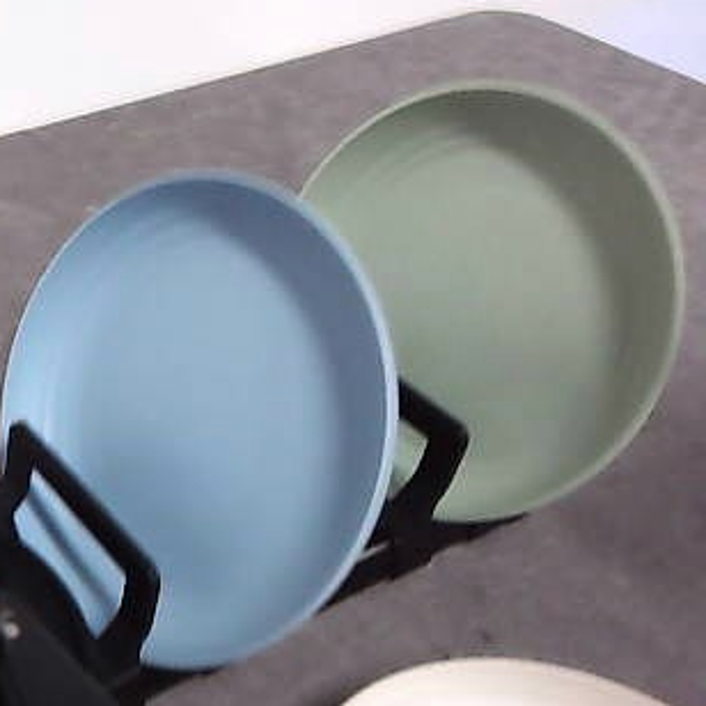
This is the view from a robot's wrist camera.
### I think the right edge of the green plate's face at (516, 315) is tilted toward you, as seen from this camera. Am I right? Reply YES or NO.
YES

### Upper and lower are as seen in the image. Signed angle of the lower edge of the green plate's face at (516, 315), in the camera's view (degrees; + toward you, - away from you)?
11

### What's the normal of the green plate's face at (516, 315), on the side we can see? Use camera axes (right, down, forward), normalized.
x=-0.48, y=-0.14, z=-0.86

